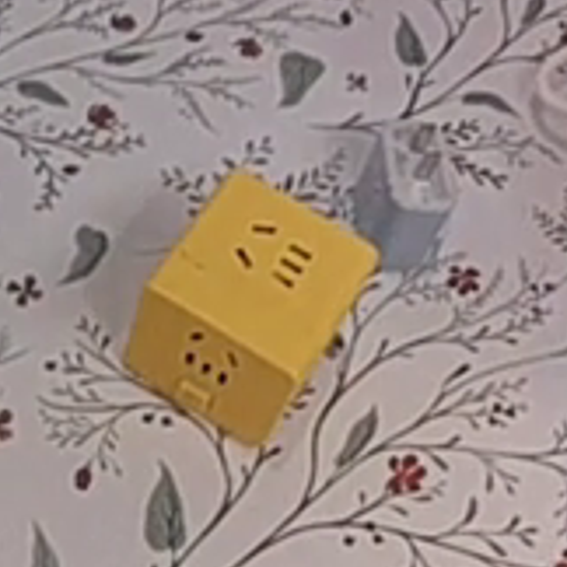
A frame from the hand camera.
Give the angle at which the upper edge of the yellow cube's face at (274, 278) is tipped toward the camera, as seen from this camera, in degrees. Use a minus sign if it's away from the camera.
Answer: -32
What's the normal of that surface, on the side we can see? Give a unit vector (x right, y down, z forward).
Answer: x=0.22, y=-0.51, z=-0.83
